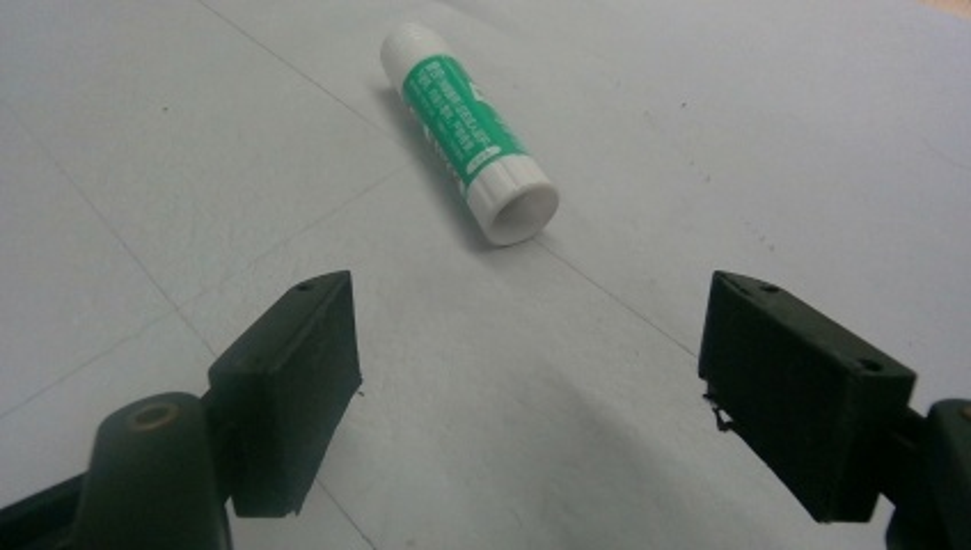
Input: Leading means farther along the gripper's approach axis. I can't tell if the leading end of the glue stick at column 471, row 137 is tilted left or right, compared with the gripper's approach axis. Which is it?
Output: left
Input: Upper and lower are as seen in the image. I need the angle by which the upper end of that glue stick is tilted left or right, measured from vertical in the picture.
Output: left by 36°
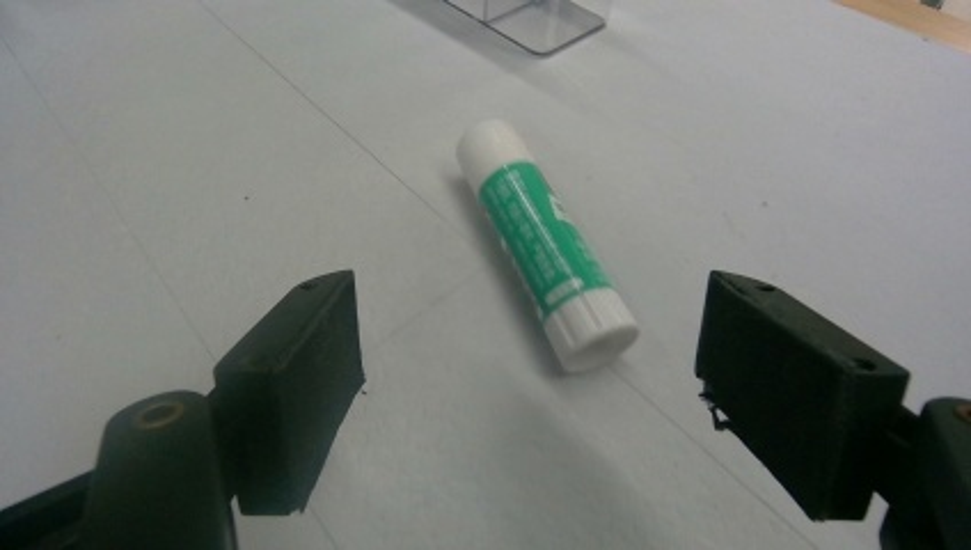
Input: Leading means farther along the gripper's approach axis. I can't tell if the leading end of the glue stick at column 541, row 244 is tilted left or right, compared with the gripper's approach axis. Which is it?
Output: left
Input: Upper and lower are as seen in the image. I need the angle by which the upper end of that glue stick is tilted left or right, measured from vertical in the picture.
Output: left by 29°
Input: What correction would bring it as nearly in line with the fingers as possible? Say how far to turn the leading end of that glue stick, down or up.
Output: turn it down by 40°
